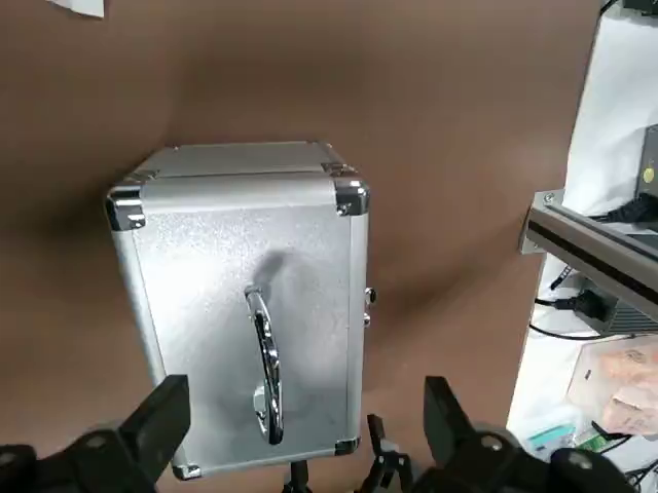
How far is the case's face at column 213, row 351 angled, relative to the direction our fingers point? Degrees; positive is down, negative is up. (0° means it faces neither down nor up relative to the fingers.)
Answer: 17
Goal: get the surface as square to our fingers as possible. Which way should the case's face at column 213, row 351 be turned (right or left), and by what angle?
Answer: turn it 12 degrees left
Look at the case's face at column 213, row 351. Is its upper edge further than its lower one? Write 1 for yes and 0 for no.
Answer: 0
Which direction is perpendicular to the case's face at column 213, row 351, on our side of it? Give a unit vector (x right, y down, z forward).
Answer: (0.18, 0.38, -0.91)
